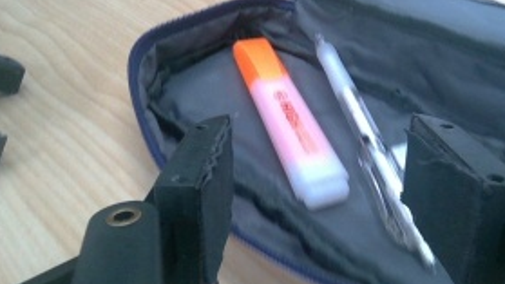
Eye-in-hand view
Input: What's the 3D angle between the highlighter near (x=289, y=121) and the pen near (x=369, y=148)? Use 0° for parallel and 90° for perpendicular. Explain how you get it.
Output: Ends: upper (x=247, y=36); lower (x=330, y=206)
Axis, lower to upper (right, down, forward): (-0.28, -0.71, 0.64)
Other ends: upper (x=321, y=33); lower (x=422, y=272)
Other axis, lower to upper: (-0.18, -0.82, 0.54)
Result: 10°
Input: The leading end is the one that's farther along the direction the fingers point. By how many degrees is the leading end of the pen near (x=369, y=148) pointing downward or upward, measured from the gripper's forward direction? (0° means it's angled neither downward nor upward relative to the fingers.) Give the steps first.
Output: Ends: upper (x=321, y=33); lower (x=422, y=272)
Axis, lower to upper (right, down, forward): (-0.18, -0.82, 0.54)
Fingers: (0.08, -0.35, 0.93)
Result: 37° upward
